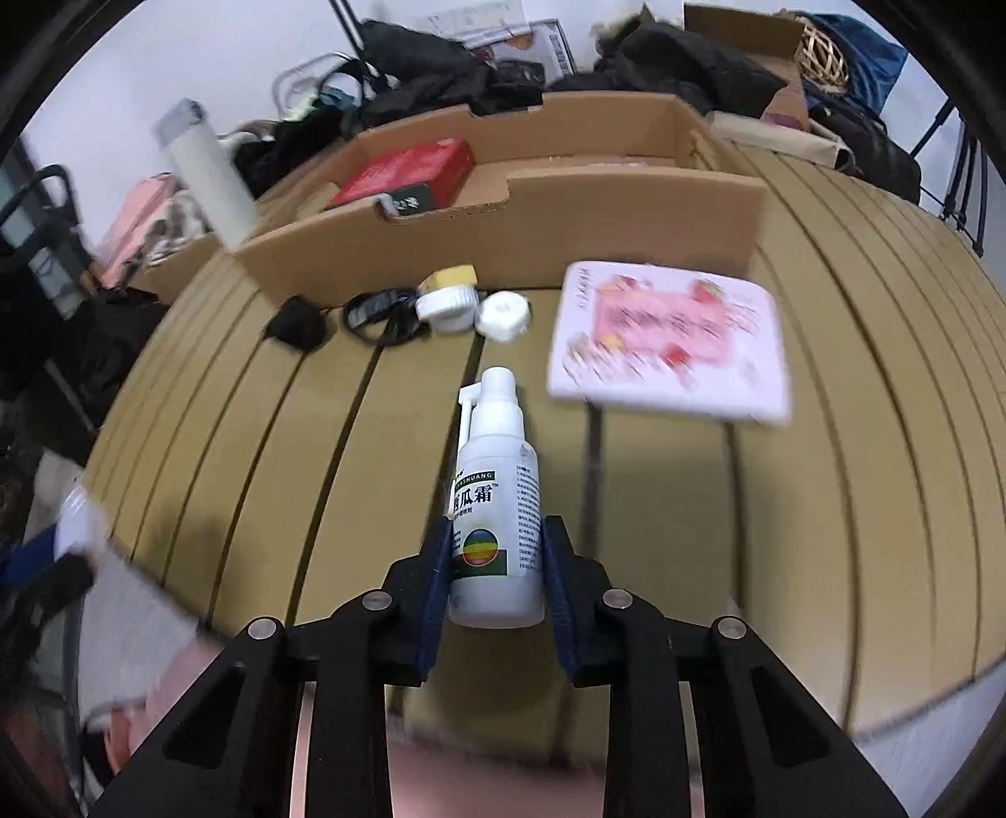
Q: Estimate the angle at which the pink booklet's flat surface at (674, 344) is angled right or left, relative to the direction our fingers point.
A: left by 16°
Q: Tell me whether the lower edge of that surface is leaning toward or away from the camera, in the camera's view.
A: toward the camera
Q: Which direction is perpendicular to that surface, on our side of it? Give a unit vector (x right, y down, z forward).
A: (-0.21, -0.39, -0.89)
